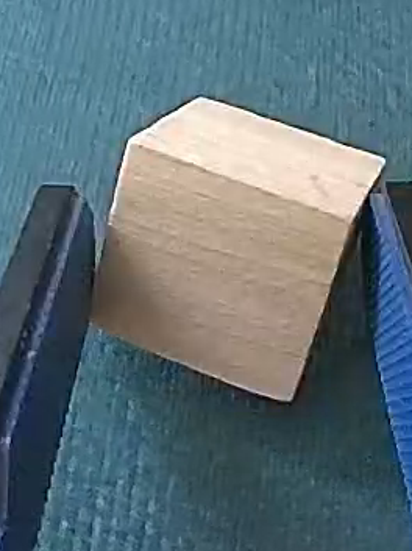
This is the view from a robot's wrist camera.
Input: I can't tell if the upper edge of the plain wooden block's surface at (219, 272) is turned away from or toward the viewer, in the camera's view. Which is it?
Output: Toward.
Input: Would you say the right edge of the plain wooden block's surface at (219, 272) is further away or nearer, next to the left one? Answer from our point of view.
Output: Nearer.
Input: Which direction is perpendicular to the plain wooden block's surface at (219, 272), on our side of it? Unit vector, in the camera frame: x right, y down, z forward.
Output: [-0.30, 0.37, -0.88]
